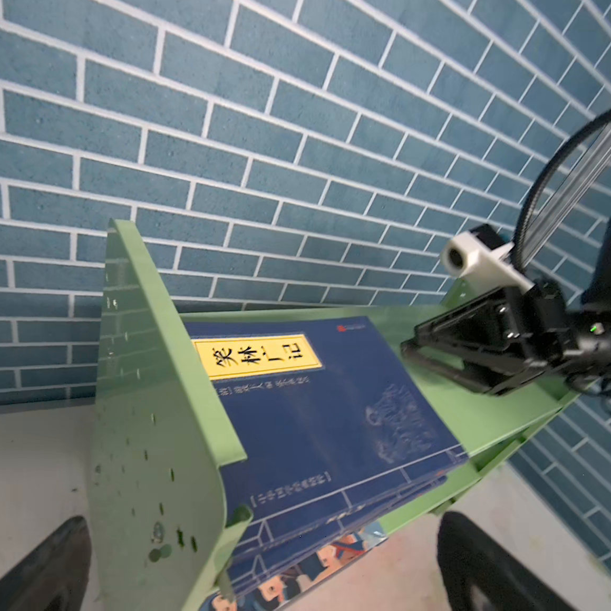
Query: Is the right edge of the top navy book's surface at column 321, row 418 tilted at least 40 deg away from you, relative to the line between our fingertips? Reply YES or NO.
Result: NO
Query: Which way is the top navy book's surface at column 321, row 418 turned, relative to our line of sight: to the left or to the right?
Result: To the right
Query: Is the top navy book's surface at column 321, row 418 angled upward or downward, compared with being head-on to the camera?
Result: Upward
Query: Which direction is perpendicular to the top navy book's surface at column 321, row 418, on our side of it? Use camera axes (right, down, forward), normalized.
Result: [0.40, -0.72, -0.57]
